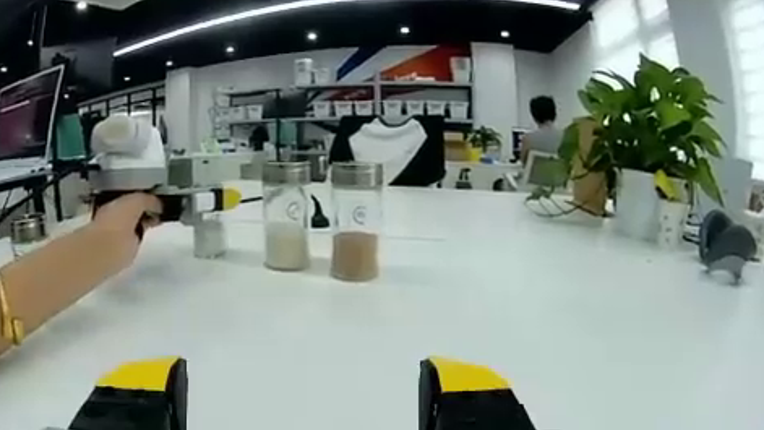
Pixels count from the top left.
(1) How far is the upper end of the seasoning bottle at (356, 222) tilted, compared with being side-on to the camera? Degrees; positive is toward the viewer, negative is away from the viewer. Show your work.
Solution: Ends: upper (358, 162); lower (354, 281)
Axis, lower to upper (right, down, forward): (0.05, -0.98, -0.21)
Result: 14
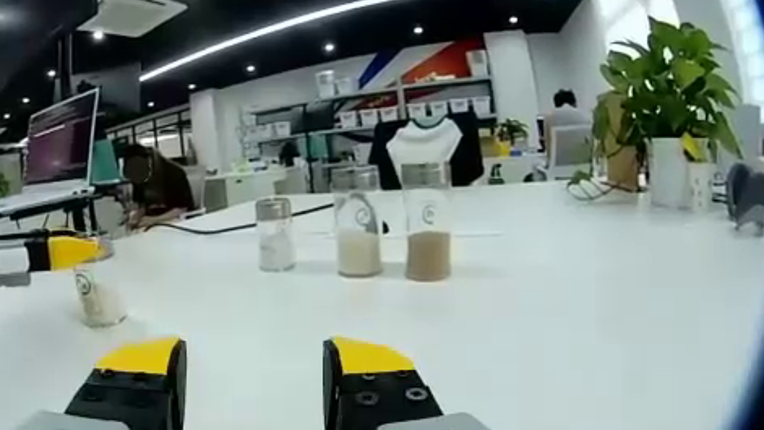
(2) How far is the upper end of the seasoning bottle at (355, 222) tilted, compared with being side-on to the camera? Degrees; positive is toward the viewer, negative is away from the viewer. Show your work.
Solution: Ends: upper (350, 168); lower (359, 276)
Axis, lower to upper (right, down, forward): (-0.09, -0.98, -0.18)
Result: 12
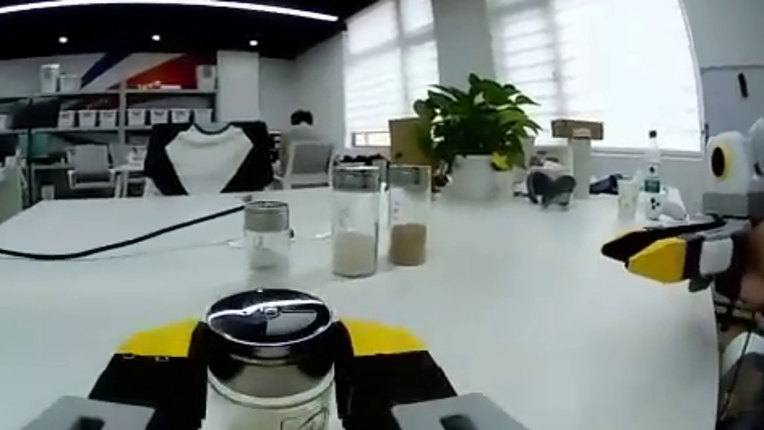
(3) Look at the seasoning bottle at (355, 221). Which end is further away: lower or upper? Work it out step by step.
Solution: Ends: lower (353, 276); upper (356, 166)
Axis, upper to lower (right, down, forward): (-0.03, 0.98, 0.19)
Result: the lower end
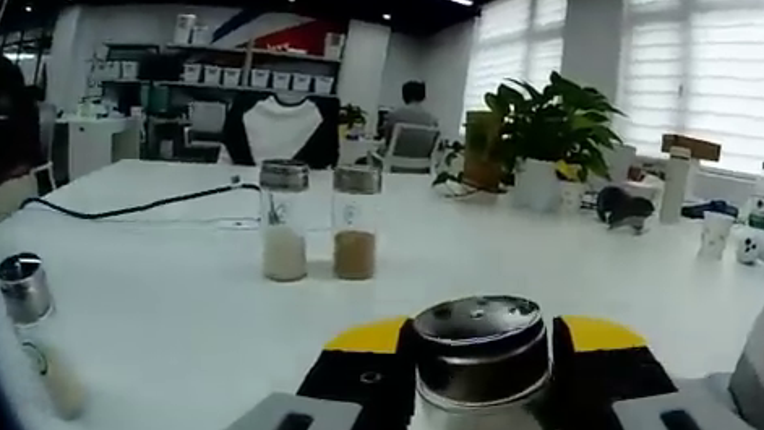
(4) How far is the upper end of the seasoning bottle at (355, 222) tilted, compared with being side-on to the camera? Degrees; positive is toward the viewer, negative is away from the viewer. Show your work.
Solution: Ends: upper (357, 165); lower (355, 278)
Axis, lower to upper (right, down, forward): (0.05, -0.96, -0.27)
Result: 17
